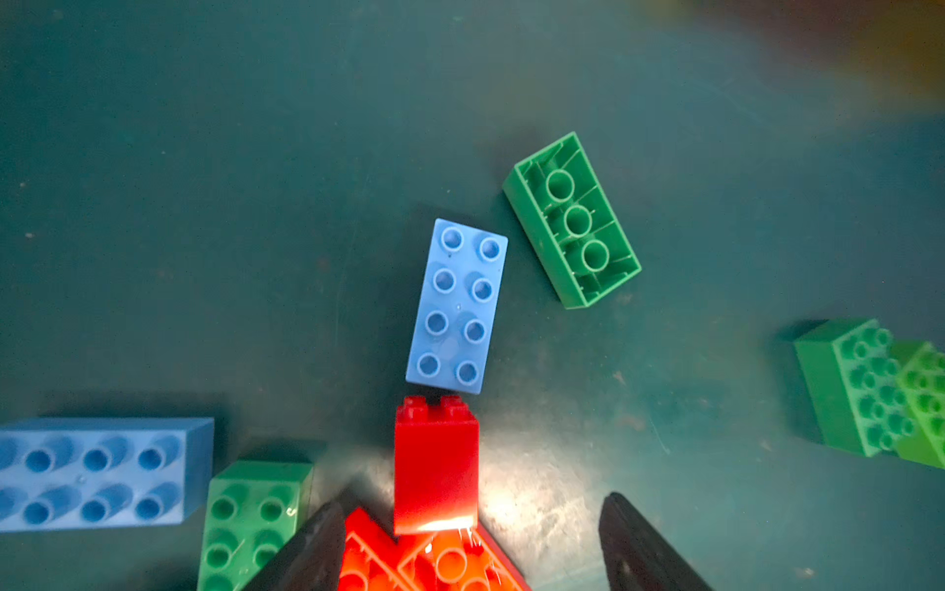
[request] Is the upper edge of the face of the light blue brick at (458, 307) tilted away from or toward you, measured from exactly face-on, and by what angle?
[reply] Away by 1°.
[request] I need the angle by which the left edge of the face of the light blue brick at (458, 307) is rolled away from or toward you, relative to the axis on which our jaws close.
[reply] Toward by 9°.
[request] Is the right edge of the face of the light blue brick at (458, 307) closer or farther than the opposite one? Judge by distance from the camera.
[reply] Farther.
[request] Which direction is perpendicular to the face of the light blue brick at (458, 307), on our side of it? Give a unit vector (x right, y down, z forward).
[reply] [0.20, -0.06, -0.98]
